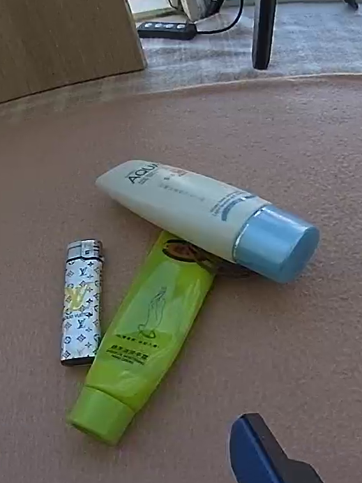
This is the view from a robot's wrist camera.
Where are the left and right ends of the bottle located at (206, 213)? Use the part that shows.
(100, 169) and (309, 263)
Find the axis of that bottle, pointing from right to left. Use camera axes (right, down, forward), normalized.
[-0.74, -0.38, 0.56]
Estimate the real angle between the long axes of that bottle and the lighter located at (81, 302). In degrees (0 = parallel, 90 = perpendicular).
45 degrees
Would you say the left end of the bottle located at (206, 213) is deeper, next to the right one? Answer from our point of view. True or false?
true
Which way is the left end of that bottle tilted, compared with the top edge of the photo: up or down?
up
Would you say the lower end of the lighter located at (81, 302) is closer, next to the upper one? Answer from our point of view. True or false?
true
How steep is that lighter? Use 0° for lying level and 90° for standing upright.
0 degrees
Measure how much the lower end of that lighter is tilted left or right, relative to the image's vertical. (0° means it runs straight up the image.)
2 degrees left
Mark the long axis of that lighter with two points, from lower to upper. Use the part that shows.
(79, 366) and (84, 239)
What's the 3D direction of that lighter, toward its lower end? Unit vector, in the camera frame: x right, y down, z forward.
[0.09, 0.78, -0.62]
